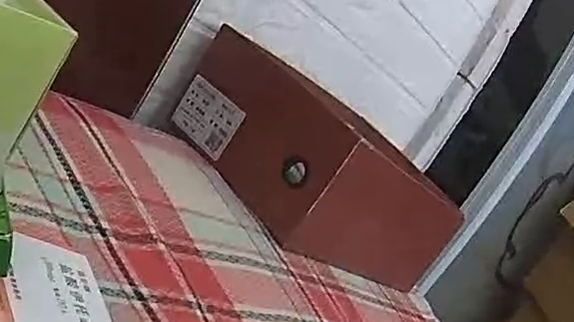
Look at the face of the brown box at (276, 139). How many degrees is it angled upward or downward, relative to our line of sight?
16 deg upward.
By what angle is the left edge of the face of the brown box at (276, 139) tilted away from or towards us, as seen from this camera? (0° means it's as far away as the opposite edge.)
33 deg away from us.
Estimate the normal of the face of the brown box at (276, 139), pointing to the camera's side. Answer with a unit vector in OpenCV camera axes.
(-0.51, -0.22, -0.83)
